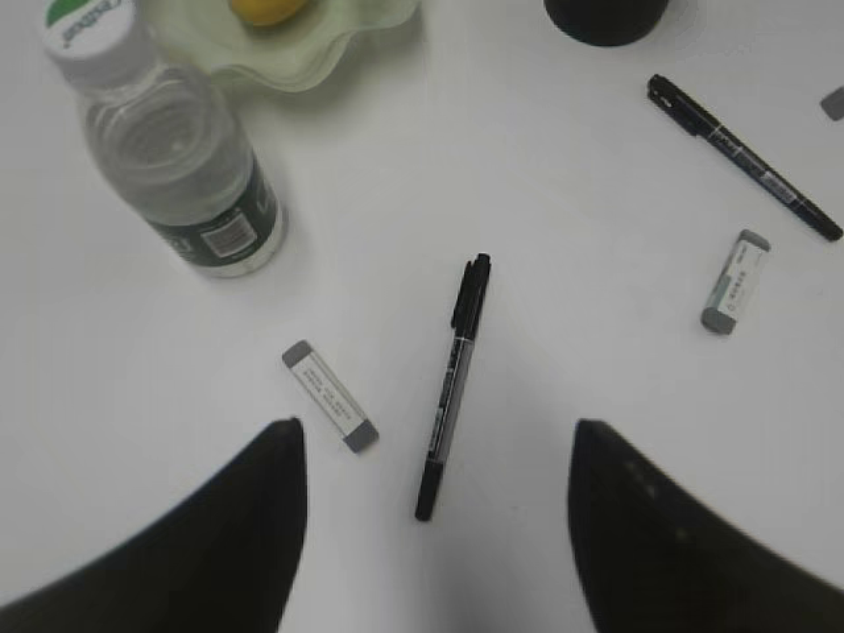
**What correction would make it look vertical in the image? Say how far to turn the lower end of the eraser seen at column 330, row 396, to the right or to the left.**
turn it 39 degrees to the left

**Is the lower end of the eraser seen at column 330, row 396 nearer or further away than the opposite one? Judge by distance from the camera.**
nearer

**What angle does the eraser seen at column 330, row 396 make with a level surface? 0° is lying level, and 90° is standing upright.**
1 degree

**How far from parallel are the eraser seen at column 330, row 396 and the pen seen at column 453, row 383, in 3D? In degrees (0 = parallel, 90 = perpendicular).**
53 degrees

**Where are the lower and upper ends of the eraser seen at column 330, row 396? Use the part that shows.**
column 370, row 444 and column 291, row 347

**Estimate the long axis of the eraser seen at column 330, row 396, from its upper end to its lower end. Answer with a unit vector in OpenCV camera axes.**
x=0.65, y=0.73, z=-0.20

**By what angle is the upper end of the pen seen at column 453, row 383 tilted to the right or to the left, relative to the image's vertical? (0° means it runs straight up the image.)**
12 degrees to the right

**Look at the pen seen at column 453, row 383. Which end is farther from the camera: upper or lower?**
the upper end

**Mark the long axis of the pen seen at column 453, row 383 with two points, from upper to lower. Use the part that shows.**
column 481, row 253 and column 423, row 521

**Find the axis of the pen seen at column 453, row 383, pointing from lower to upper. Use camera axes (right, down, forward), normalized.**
x=0.22, y=-0.95, z=0.23

